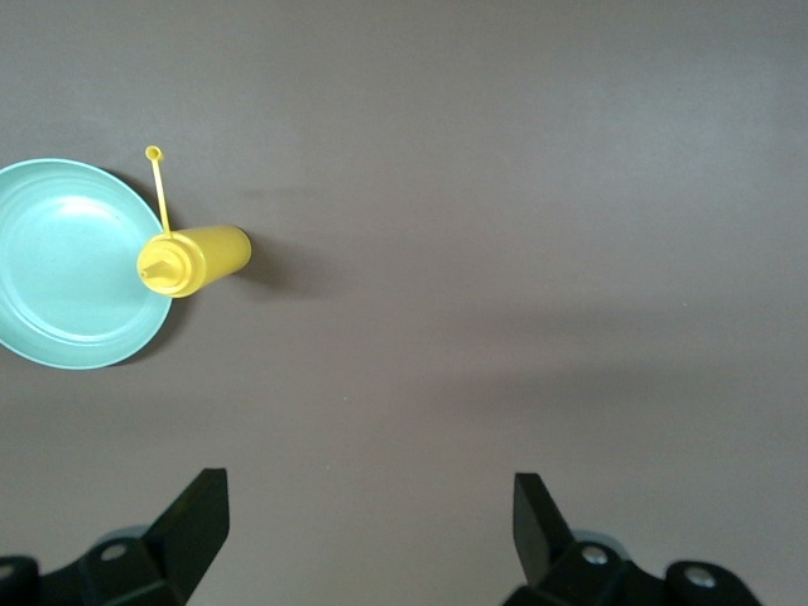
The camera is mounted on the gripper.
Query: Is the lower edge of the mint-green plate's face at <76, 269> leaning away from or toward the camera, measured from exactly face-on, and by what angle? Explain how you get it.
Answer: Normal (right, down, forward): x=0.06, y=0.17, z=-0.98
Result: 8° away.
